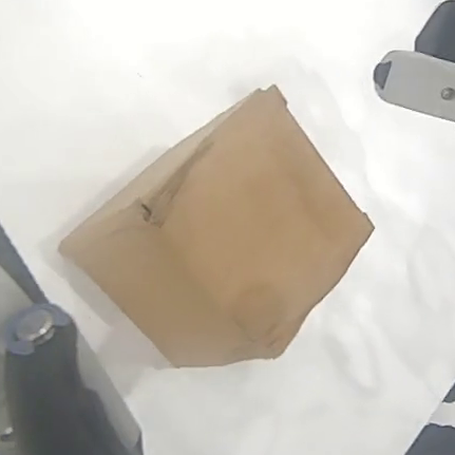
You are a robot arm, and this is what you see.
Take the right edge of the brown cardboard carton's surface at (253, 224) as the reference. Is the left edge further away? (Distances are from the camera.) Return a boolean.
False
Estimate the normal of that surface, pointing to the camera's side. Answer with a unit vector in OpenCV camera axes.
(0.53, -0.12, -0.84)
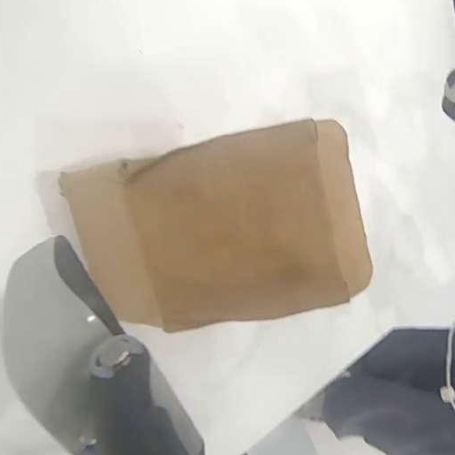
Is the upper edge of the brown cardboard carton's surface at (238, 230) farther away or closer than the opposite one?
Closer
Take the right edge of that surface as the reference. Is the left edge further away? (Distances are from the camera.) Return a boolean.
True
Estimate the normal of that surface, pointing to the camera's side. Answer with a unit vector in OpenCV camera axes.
(-0.20, 0.21, -0.96)
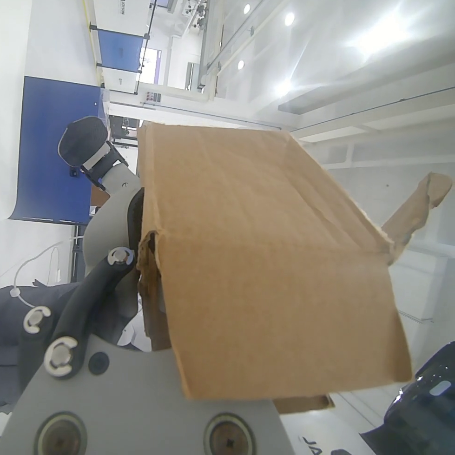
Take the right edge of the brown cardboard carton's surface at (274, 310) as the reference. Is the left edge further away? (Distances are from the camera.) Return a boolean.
False
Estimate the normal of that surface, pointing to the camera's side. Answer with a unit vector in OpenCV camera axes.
(0.37, -0.34, -0.87)
